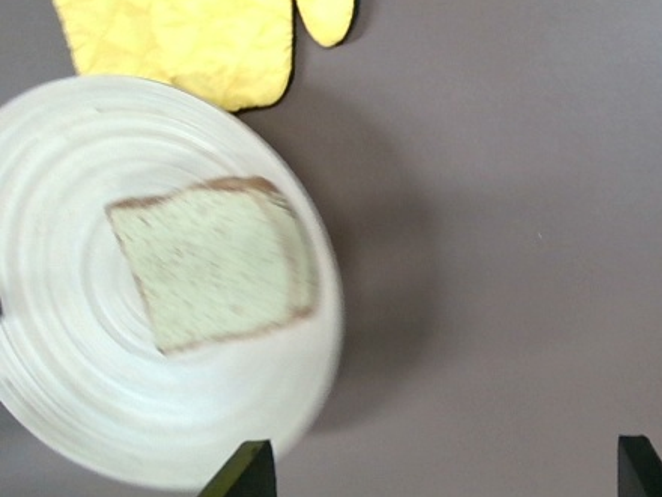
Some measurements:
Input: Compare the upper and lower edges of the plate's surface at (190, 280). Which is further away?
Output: lower
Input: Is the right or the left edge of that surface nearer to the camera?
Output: right
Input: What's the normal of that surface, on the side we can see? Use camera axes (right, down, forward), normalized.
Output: x=-0.38, y=0.26, z=-0.89
